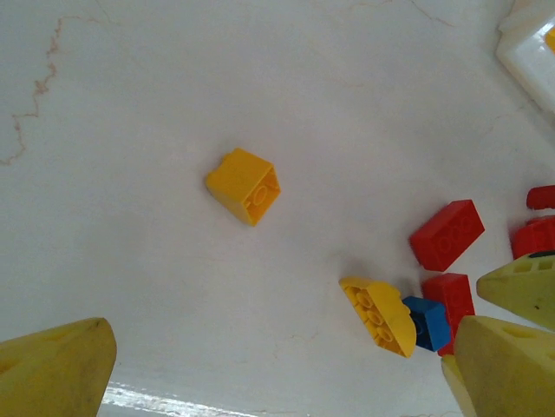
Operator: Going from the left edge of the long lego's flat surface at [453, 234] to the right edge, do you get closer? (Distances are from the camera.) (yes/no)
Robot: no
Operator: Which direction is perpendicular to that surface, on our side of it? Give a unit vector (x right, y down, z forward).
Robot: [0.40, -0.07, -0.91]
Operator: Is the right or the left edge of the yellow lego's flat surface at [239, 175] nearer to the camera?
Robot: right
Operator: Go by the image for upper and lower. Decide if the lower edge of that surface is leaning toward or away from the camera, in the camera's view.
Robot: toward
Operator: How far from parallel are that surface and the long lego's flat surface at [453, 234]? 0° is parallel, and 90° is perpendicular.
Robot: 44°
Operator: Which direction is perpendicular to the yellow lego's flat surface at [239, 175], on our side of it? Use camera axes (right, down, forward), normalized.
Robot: [-0.21, -0.49, -0.85]
